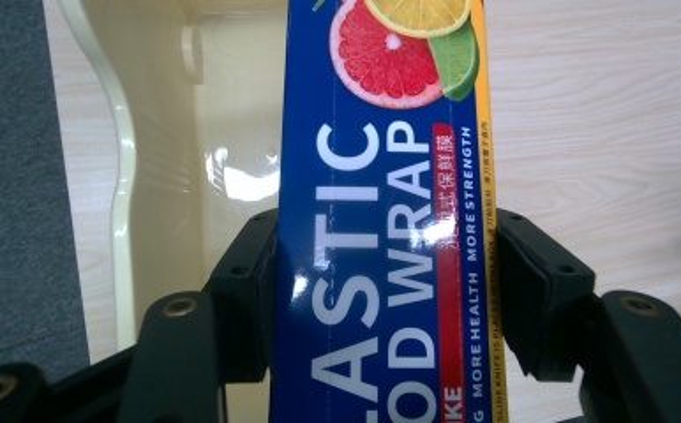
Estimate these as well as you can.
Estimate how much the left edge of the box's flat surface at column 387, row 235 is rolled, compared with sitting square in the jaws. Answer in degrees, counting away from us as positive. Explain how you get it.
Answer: Normal (right, down, forward): (0.00, -0.20, -0.98)
Line between the fingertips: (1.00, 0.00, -0.01)
Result: -1
